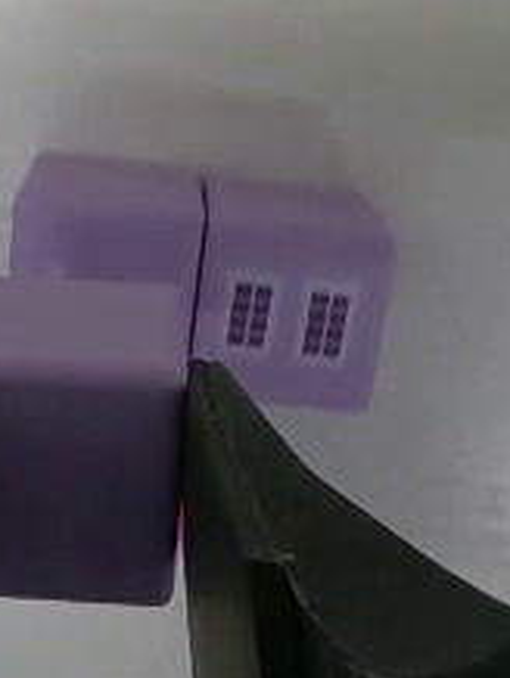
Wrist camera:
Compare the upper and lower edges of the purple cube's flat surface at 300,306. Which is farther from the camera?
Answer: Lower
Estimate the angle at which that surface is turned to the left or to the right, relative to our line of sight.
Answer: 7° right
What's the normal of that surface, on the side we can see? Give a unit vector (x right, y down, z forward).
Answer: (0.08, 0.34, -0.94)
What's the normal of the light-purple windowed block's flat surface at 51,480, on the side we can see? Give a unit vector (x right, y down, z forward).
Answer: (0.04, 0.36, -0.93)
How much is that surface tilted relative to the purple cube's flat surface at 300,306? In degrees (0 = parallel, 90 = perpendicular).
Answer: 2°
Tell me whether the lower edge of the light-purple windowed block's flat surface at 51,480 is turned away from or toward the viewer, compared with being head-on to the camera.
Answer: Away
